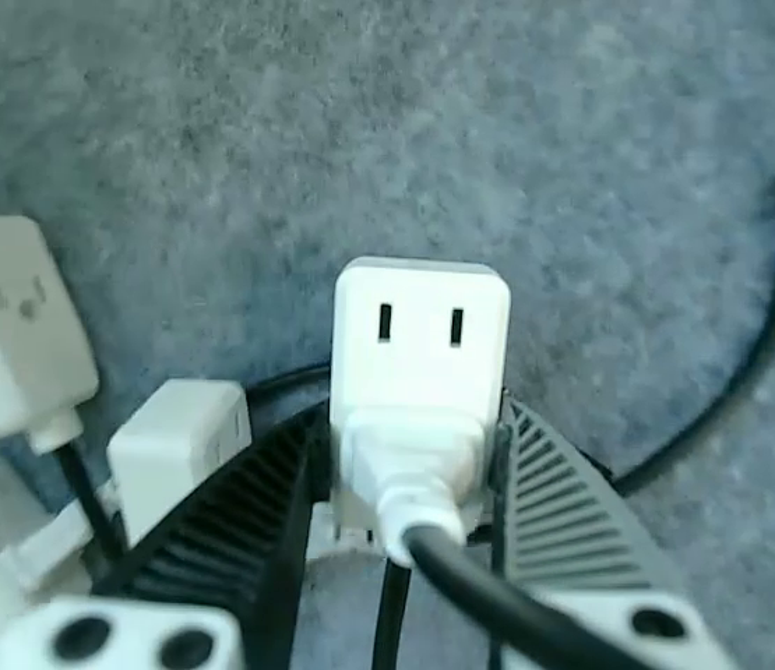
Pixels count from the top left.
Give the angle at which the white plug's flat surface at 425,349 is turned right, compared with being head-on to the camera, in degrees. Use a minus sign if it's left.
-4
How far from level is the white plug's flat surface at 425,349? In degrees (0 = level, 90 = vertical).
7°.
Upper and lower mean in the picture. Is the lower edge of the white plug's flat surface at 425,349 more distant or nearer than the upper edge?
More distant.
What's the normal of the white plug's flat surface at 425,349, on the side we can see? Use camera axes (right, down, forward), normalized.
x=-0.13, y=0.20, z=-0.97
